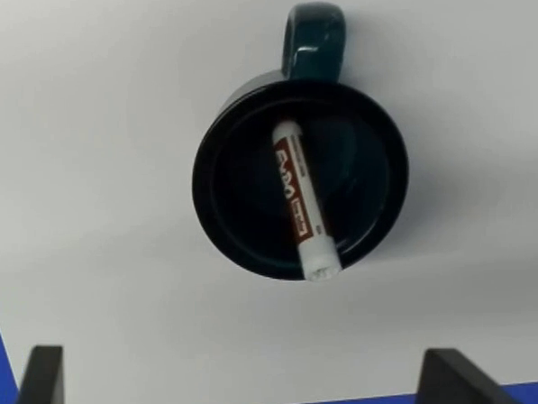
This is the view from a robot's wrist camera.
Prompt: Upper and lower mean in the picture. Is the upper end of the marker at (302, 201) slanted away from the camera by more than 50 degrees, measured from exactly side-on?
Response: no

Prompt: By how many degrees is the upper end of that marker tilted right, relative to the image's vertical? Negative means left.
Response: -15

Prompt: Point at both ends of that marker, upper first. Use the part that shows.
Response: (281, 122) and (322, 278)

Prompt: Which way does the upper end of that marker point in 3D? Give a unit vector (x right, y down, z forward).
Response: [-0.21, -0.85, 0.48]

